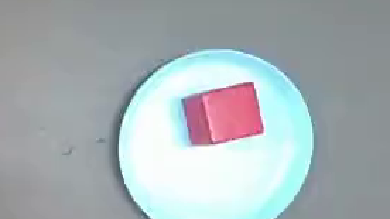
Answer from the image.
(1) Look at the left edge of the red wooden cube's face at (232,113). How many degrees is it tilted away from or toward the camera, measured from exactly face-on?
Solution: toward the camera by 24°
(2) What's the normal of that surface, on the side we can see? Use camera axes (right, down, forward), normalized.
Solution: x=0.35, y=-0.08, z=-0.93
